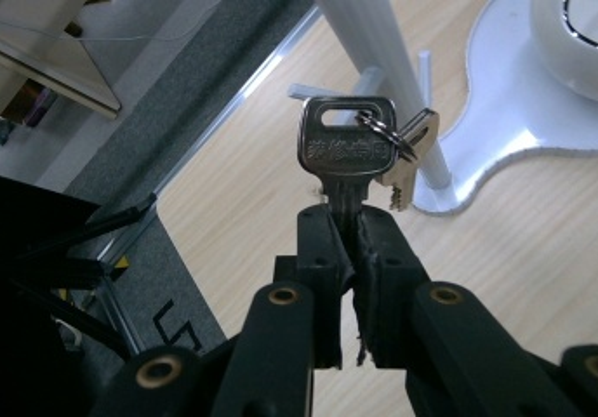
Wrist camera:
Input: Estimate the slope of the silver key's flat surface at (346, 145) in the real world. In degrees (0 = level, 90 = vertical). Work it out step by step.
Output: Normal (right, down, forward): x=-0.06, y=-0.03, z=-1.00
Up: x=-0.45, y=-0.20, z=-0.87
Result: 26 degrees
